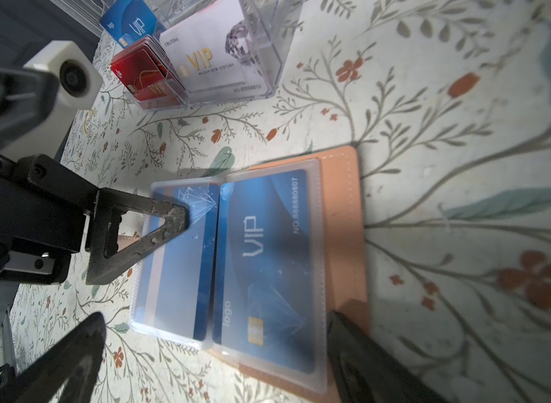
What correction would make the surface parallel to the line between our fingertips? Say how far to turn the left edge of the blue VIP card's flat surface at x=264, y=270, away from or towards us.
Turn it towards us by 36 deg.
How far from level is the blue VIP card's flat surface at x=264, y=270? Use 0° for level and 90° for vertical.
6 deg.
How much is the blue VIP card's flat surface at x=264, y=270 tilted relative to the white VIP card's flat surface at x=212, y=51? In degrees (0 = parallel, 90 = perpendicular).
65 deg.
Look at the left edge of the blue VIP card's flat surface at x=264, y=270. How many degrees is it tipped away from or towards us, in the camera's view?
Away from us by 24 deg.
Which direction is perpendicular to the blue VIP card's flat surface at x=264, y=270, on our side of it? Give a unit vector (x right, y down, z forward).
(-0.36, -0.24, -0.90)
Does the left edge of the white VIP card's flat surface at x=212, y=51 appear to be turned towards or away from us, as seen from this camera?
Away from us.
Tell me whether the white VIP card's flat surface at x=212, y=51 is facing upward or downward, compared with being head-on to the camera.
Downward.
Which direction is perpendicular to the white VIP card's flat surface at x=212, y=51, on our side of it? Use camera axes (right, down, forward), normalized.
(-0.49, 0.74, -0.46)
